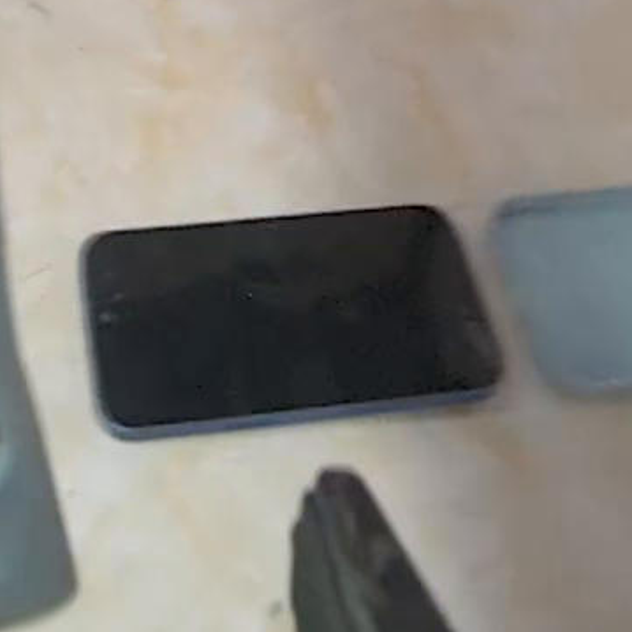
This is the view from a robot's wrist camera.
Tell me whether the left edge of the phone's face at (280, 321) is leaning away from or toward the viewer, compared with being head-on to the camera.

toward

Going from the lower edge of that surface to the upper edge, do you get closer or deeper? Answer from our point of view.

deeper

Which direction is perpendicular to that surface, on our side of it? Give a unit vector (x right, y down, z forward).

[0.19, -0.49, -0.85]

